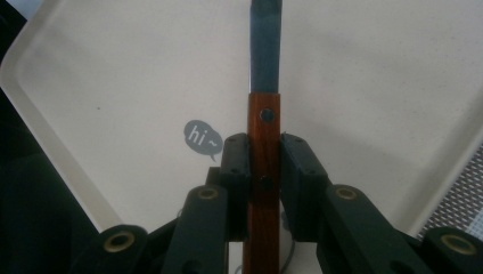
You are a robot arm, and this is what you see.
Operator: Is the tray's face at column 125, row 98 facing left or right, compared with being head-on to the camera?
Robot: Left
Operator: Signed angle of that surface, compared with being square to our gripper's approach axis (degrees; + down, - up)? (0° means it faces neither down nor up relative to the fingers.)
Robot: -34
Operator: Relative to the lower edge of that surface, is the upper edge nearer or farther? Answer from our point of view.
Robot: Farther
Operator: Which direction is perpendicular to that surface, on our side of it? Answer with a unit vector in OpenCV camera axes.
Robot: (-0.37, -0.25, -0.89)
